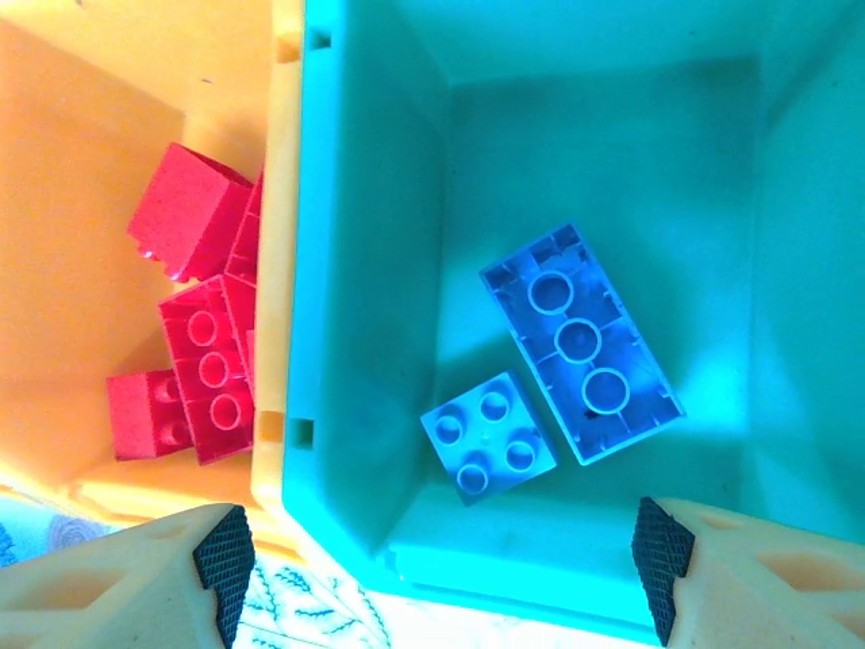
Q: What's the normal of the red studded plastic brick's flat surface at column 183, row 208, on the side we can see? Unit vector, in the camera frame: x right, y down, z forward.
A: x=-0.28, y=-0.01, z=-0.96
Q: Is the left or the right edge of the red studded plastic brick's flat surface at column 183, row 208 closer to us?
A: right
